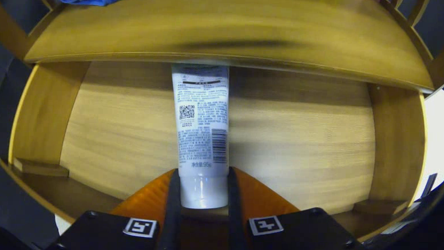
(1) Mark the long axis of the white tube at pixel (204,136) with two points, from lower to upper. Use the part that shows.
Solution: (206,209) and (202,63)
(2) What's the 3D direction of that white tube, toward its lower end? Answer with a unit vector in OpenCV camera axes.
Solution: [0.04, 0.99, -0.12]
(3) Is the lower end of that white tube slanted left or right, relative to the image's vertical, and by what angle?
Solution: 2° right.
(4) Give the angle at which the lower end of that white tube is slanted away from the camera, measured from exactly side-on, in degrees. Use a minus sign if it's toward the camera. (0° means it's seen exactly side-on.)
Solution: -4
